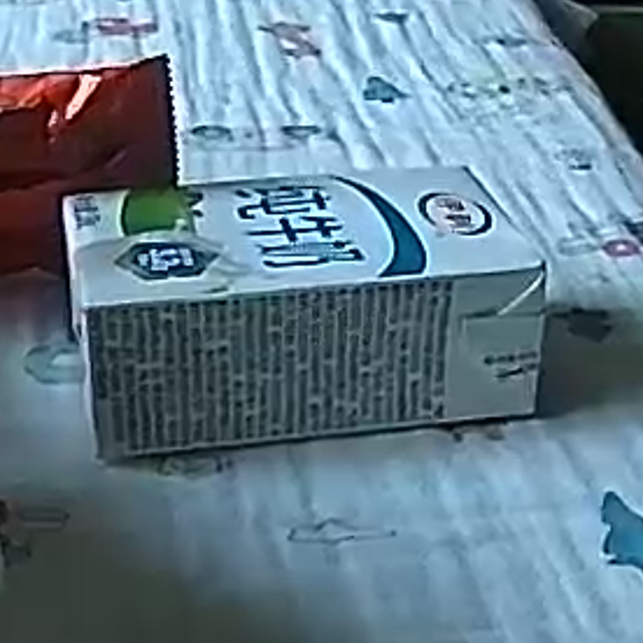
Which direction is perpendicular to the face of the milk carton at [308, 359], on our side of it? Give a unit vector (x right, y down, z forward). x=0.23, y=0.45, z=-0.86
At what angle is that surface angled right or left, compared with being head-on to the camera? Right by 15 degrees.
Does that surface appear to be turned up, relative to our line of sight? No.
